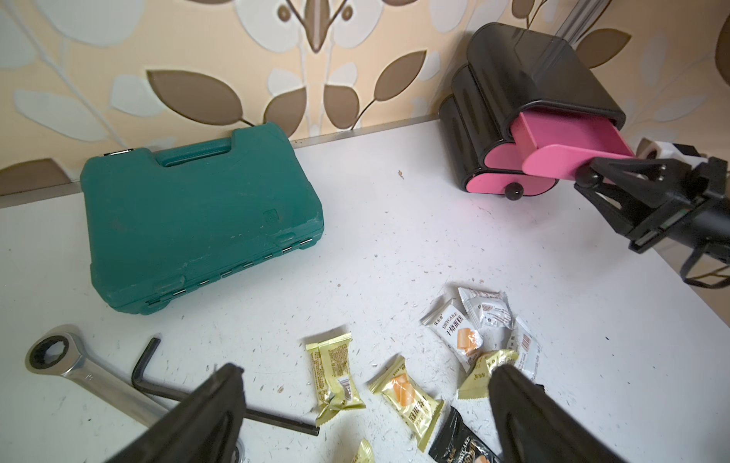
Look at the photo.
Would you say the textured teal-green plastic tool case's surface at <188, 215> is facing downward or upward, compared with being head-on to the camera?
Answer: up
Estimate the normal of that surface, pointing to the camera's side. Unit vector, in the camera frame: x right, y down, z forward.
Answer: (0.19, -0.49, -0.85)
